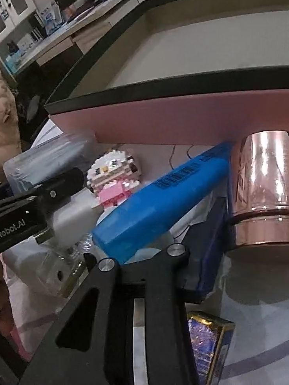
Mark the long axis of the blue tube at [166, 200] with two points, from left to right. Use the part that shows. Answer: [101, 251] and [235, 150]
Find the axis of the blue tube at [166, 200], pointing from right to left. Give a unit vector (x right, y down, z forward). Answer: x=-0.77, y=0.50, z=-0.40
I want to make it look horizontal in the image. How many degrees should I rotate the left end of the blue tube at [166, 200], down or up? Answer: turn it 37° up
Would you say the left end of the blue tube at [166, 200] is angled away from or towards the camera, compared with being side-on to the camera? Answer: towards
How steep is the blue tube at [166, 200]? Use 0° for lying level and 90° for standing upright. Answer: 30°
